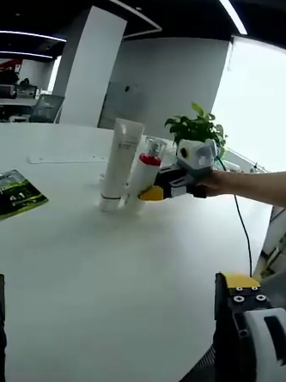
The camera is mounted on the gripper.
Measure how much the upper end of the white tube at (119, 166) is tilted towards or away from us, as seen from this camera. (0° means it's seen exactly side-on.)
19 deg towards
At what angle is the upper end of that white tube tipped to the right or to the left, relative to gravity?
1 deg left
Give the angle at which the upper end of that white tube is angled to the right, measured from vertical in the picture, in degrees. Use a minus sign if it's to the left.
15
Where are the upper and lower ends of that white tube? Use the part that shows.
(131, 120) and (107, 211)
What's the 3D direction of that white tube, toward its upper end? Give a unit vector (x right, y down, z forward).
x=0.30, y=-0.87, z=-0.40
